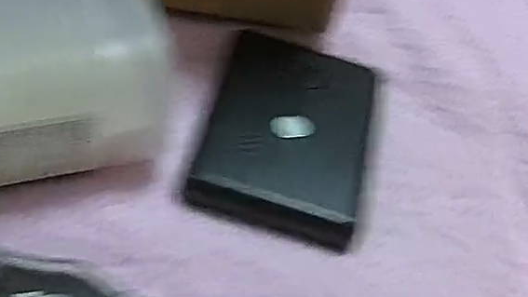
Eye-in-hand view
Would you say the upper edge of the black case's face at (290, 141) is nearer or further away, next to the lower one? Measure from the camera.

Further away

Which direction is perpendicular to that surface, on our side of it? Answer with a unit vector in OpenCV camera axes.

(0.20, -0.62, -0.76)

